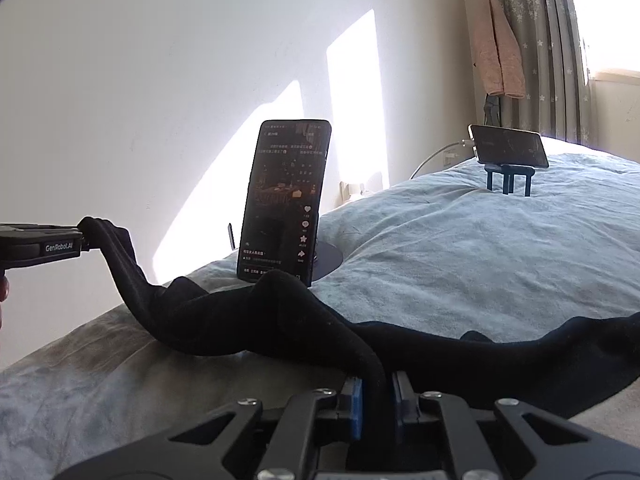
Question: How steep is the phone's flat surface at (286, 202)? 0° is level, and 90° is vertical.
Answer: 64 deg

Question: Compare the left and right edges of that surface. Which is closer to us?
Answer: Right

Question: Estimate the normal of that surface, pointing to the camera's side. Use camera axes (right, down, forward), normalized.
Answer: [-0.27, -0.07, -0.96]

